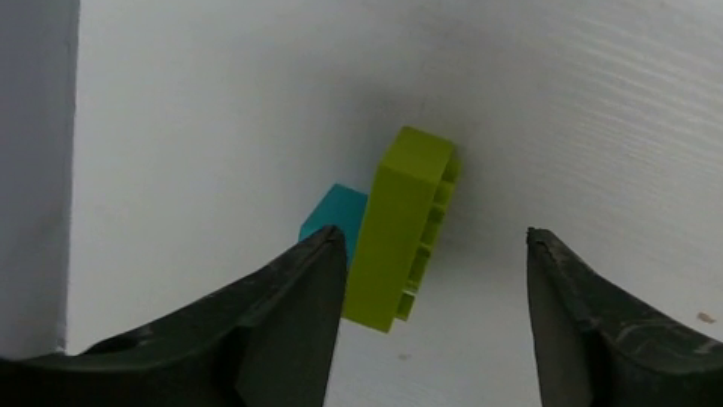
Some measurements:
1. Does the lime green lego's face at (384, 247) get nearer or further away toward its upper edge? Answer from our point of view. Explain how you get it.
Normal (right, down, forward): [-0.29, 0.44, -0.85]
Result: Nearer
